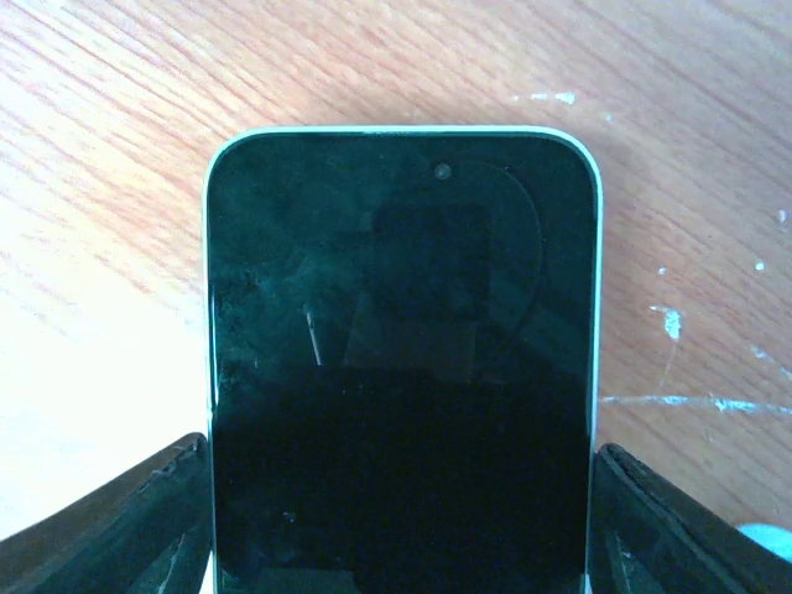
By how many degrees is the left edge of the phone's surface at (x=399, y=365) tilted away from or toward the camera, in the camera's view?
away from the camera by 1 deg

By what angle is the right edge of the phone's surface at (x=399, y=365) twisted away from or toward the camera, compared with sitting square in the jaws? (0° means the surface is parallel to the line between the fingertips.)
0 deg

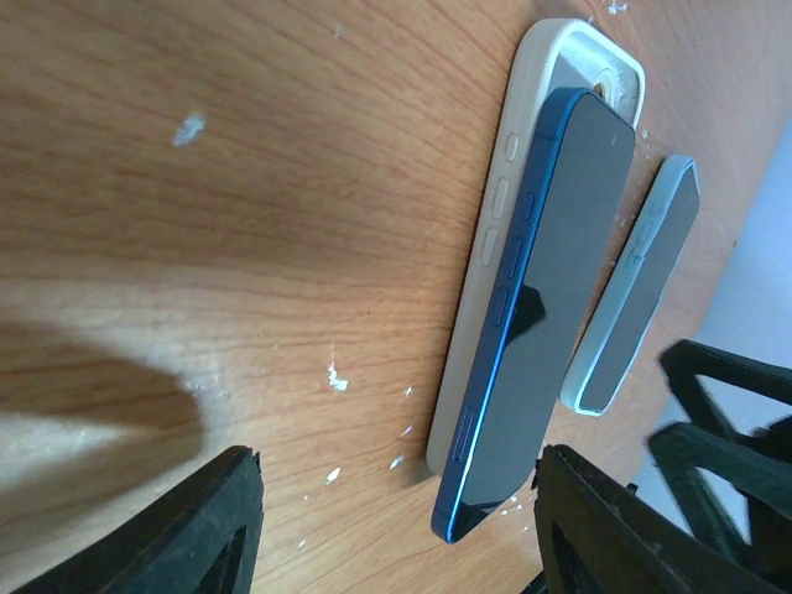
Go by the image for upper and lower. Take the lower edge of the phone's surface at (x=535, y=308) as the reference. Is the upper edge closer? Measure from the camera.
yep

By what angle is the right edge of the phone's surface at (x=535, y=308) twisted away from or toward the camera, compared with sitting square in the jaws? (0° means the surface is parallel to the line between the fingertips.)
away from the camera by 48 deg

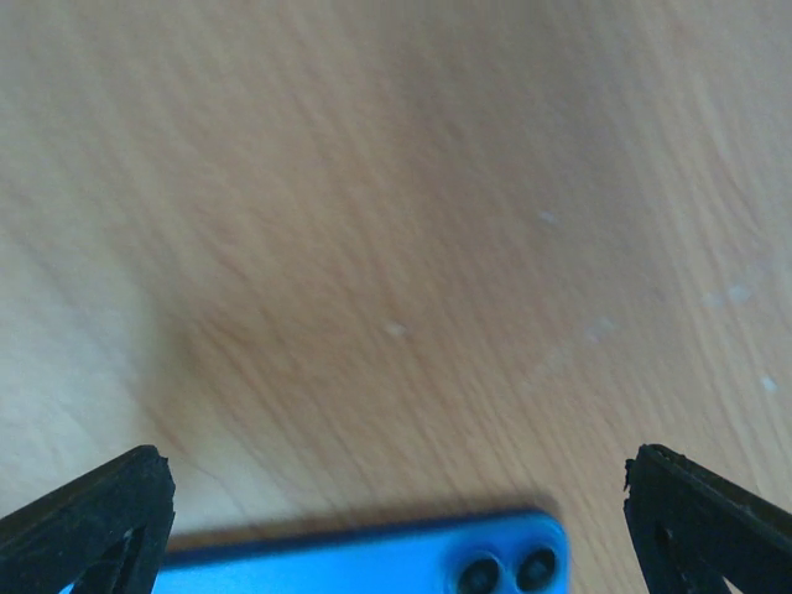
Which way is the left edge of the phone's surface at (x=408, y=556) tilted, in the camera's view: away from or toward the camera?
toward the camera

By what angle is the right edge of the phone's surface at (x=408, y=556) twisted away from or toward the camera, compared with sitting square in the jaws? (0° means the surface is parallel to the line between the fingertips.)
away from the camera by 15 deg

